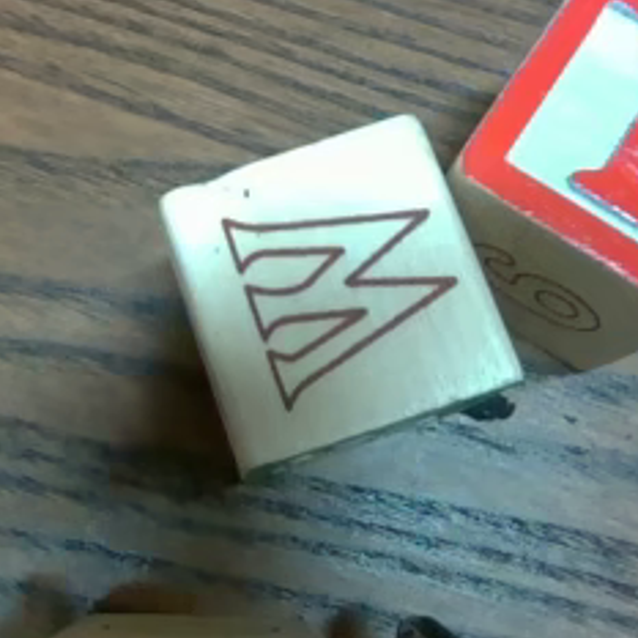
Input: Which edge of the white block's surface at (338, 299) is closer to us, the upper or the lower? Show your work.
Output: Normal (right, down, forward): (0.08, -0.21, -0.97)
Result: The lower edge.
